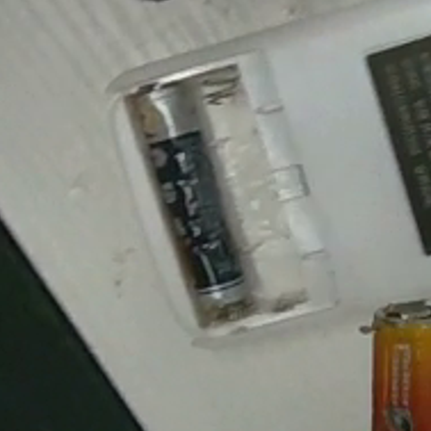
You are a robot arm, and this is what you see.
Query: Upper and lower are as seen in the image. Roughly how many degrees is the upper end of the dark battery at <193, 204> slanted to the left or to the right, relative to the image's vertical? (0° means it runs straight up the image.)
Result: Left by 16 degrees.
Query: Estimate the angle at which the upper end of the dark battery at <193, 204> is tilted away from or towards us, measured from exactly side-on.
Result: Towards by 5 degrees.
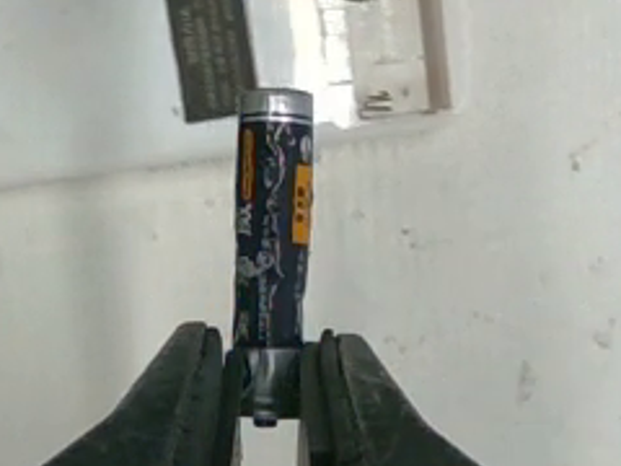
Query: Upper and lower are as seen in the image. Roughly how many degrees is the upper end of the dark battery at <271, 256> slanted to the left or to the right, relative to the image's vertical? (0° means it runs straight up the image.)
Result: Right by 1 degree.
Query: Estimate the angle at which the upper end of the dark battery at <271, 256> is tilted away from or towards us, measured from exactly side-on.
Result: 0 degrees.
